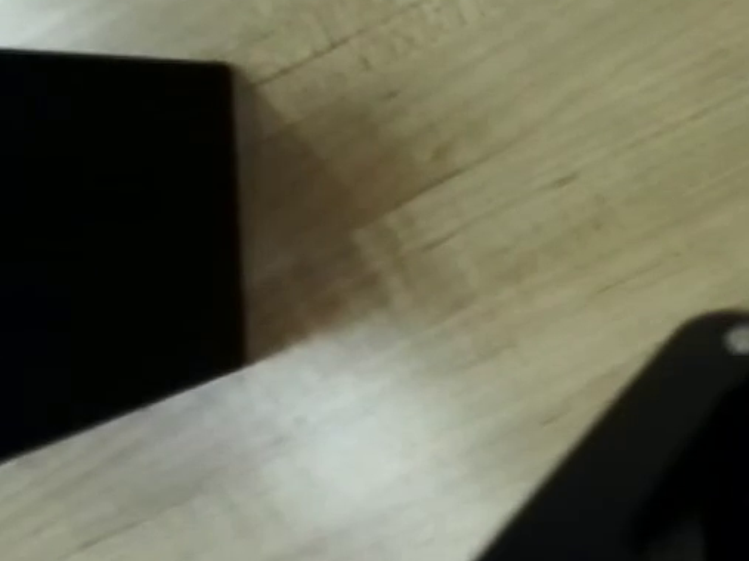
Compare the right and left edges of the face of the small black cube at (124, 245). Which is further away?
The right edge.
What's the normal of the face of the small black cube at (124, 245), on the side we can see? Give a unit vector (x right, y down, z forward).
[0.90, -0.03, -0.43]
